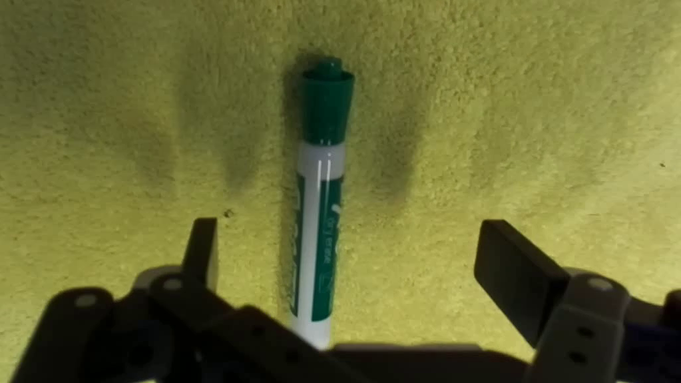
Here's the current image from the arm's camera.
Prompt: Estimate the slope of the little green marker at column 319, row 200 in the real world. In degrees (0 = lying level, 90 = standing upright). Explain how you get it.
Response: Ends: upper column 330, row 58; lower column 307, row 347
Axis, lower to upper (right, down, forward): (0.09, -0.90, -0.43)
Up: (0.18, 0.48, -0.86)
Result: 3 deg

